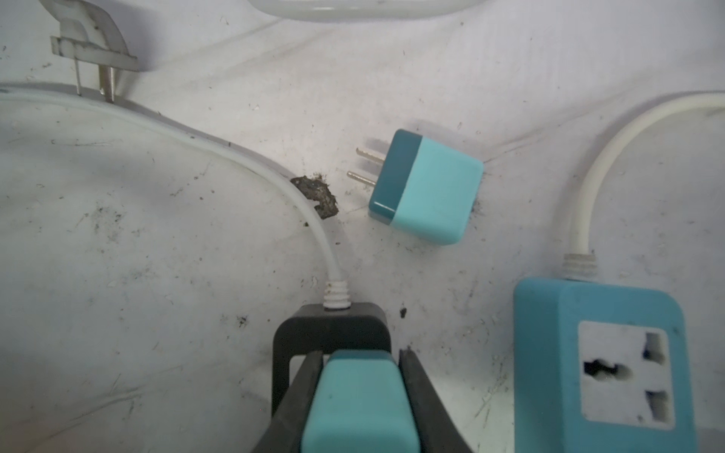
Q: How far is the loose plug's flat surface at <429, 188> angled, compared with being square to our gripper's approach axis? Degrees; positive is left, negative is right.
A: 1
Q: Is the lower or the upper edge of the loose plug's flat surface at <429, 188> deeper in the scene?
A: The upper edge
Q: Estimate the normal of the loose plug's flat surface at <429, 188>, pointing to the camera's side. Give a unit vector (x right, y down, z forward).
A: [0.01, -0.12, -0.99]
